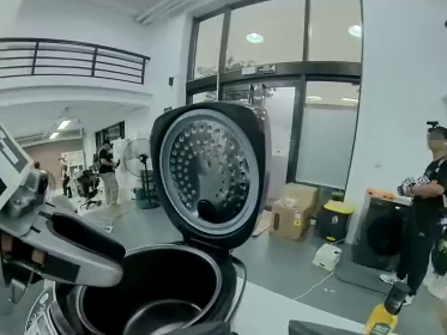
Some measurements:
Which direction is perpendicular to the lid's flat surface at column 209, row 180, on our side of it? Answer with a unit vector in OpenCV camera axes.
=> (-0.58, 0.16, -0.80)
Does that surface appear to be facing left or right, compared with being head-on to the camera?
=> left
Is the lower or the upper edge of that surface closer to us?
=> upper
